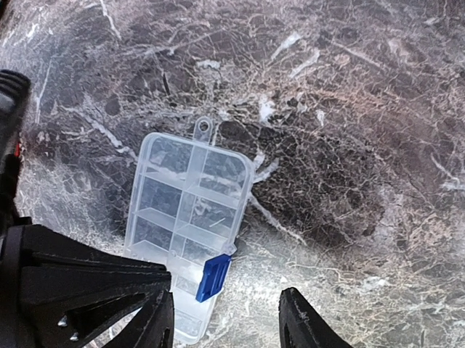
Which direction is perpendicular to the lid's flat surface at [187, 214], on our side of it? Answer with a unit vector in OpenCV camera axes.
[-0.29, 0.05, -0.96]

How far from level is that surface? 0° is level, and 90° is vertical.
0°

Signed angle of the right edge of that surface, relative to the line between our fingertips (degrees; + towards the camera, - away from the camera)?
18

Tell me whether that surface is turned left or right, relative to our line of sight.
left

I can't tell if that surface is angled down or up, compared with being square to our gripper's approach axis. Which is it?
up

